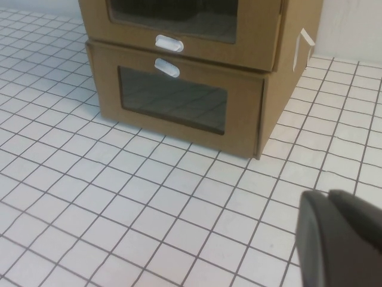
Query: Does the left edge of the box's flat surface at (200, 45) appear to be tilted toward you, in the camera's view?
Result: No.
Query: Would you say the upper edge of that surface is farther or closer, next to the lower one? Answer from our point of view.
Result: Closer.
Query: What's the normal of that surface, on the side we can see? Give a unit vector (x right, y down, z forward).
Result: x=-0.41, y=0.62, z=-0.67
